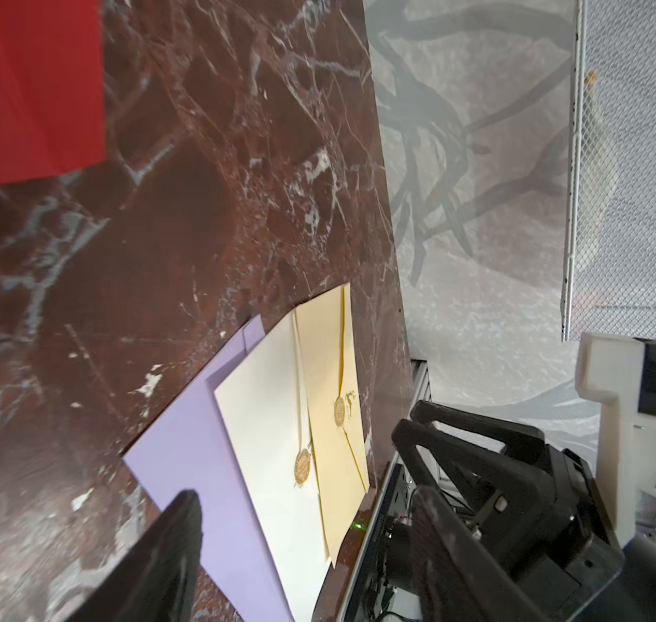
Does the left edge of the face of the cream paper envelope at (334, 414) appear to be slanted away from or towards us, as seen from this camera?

towards us

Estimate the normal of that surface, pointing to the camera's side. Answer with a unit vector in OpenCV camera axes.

x=0.89, y=-0.02, z=-0.45

